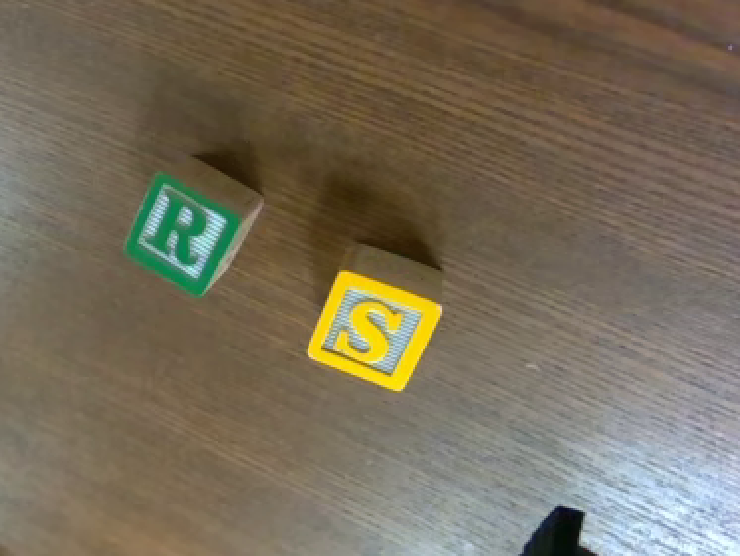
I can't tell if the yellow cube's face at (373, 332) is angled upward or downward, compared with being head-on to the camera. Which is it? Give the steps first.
Normal (right, down, forward): x=-0.07, y=0.32, z=-0.95
Result: Down

